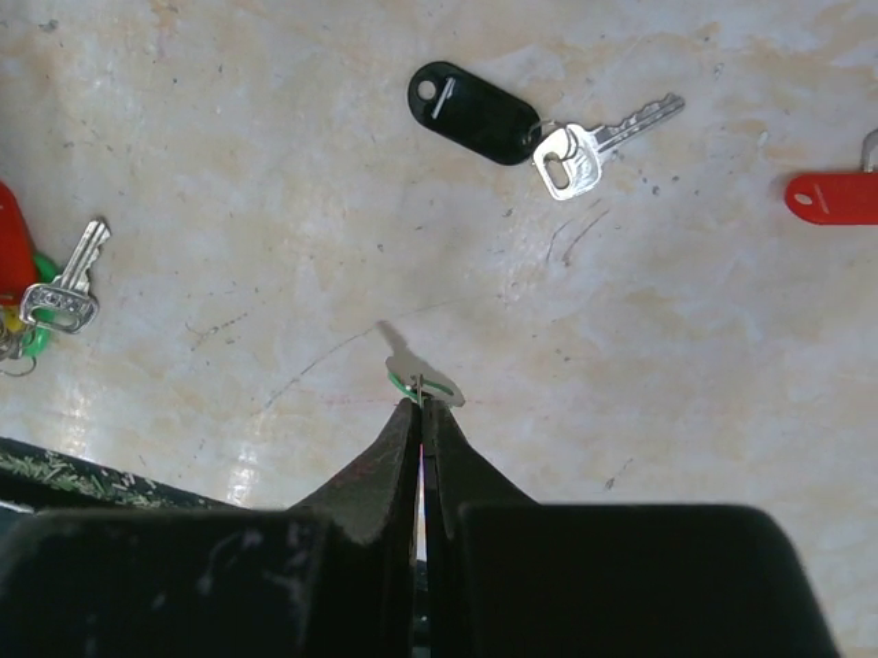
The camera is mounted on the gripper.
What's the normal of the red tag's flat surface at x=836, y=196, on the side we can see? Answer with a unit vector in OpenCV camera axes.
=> [-0.09, -0.40, -0.91]
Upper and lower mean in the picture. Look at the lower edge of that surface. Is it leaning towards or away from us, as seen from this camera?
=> Towards
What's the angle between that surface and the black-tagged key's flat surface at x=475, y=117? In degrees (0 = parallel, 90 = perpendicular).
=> 49°
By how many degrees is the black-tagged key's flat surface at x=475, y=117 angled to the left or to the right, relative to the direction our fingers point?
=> Left by 3°
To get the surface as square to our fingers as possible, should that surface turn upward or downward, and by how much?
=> Turn it down by 25°
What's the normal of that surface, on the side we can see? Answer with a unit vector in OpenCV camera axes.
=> [-0.04, 0.42, -0.91]
